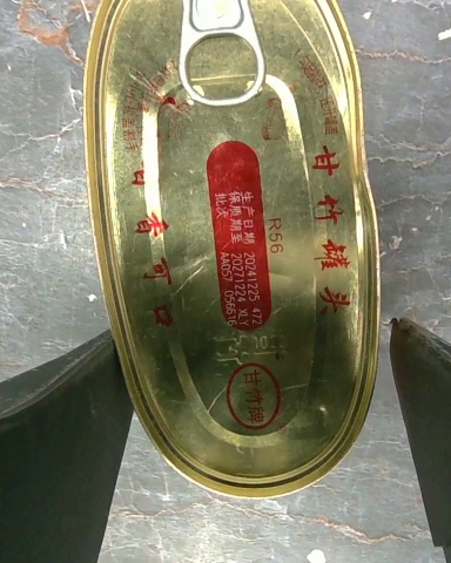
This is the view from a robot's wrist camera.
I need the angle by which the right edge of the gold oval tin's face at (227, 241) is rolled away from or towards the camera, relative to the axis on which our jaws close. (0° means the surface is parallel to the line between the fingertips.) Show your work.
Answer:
Normal (right, down, forward): x=-0.08, y=0.15, z=-0.98
Line between the fingertips: x=1.00, y=0.00, z=-0.09
Result: Away from the camera by 1 degree.
